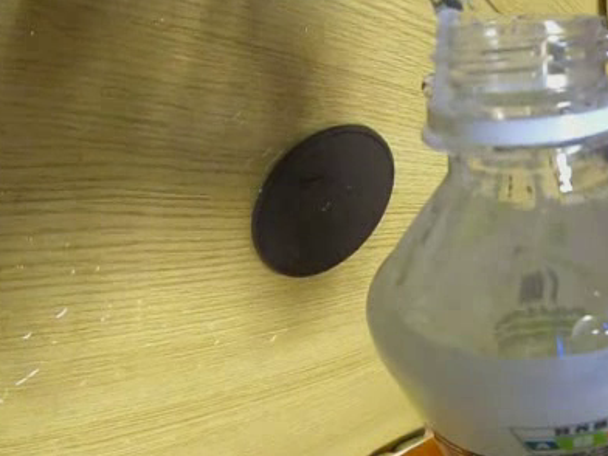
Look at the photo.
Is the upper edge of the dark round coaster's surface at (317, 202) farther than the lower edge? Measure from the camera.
No.

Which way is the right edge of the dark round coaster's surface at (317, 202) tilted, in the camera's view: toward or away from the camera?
Away.

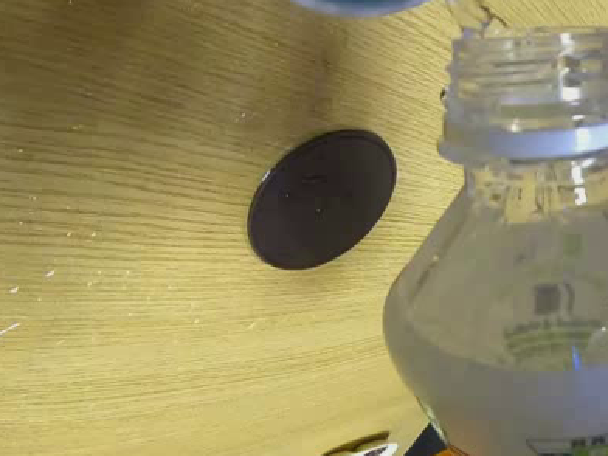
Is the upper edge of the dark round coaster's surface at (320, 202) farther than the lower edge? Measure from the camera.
No.

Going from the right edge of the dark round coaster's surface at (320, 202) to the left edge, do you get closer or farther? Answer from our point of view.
Closer.

